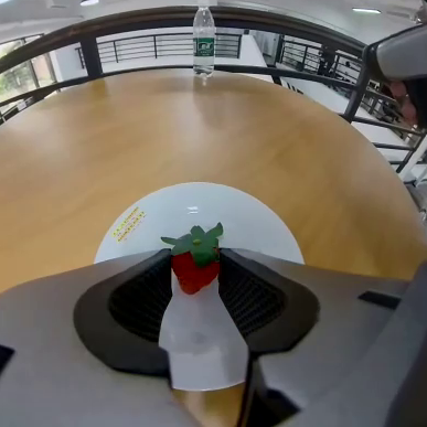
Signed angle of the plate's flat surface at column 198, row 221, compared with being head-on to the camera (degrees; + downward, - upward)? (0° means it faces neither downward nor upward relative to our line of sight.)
-27
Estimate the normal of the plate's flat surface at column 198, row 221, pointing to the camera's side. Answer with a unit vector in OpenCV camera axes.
[0.07, -0.50, -0.86]
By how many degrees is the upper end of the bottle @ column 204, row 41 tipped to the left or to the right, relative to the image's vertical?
1 deg right
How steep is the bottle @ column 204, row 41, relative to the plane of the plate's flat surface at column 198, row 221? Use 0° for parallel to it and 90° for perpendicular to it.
85 deg
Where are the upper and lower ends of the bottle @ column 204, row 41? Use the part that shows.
column 204, row 6 and column 203, row 75
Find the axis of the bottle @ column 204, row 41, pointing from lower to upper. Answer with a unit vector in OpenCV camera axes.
[0.07, -0.57, -0.82]
